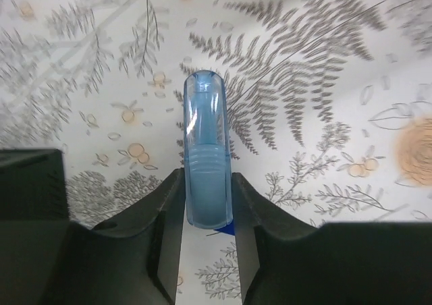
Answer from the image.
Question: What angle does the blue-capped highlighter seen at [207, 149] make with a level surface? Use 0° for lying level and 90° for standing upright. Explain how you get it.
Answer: Ends: lower [210, 229]; upper [204, 70]
Axis, upper to lower (right, down, forward): x=0.03, y=0.98, z=0.18
Up: x=-0.06, y=0.20, z=-0.98
Result: 1°.

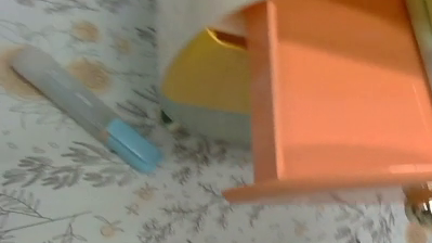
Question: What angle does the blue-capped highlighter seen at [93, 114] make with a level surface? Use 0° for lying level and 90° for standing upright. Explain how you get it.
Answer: Ends: right [156, 166]; left [17, 52]
Axis, left to right (right, down, forward): x=0.73, y=0.68, z=0.08
Up: x=0.39, y=-0.32, z=-0.86
Result: 0°.

